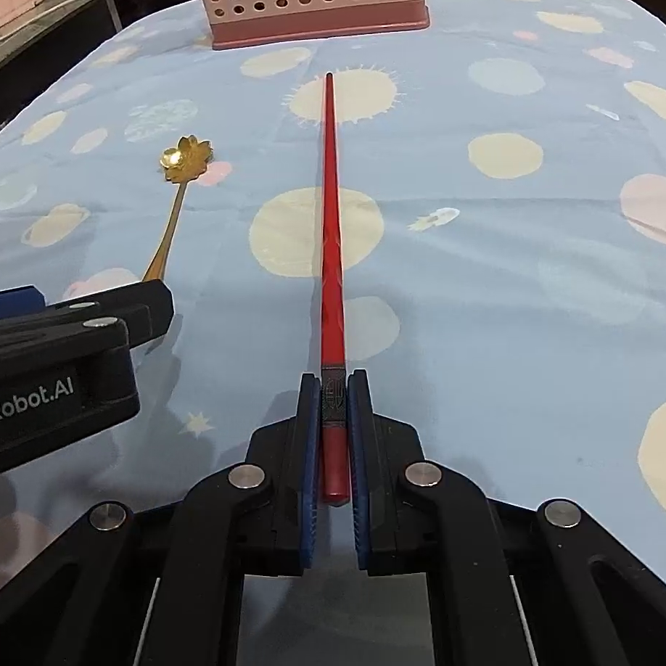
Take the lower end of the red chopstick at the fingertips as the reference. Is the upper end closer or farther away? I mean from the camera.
farther away
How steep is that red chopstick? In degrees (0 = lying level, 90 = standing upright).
3 degrees
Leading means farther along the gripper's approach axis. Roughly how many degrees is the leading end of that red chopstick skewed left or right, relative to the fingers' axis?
1 degree left
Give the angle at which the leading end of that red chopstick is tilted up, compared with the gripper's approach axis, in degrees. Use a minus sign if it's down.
33
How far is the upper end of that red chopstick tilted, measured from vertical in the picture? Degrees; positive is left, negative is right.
1
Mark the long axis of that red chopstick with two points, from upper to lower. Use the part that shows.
<328, 73> and <336, 504>
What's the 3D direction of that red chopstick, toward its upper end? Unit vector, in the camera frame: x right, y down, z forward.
x=-0.01, y=-0.81, z=0.58
